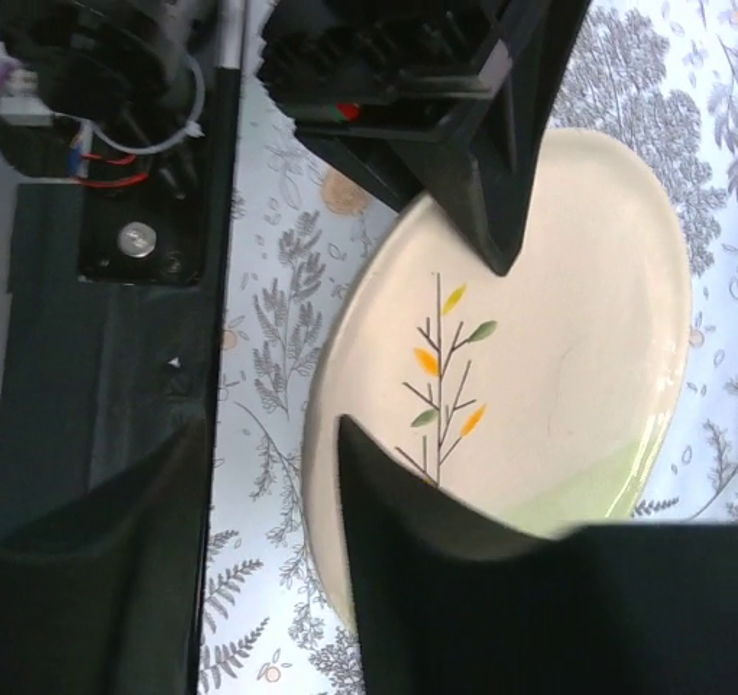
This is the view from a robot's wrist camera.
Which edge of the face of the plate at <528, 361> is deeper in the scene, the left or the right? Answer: right
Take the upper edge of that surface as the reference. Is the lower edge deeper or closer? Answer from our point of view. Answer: deeper
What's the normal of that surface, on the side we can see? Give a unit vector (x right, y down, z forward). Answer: (0.57, 0.22, -0.79)
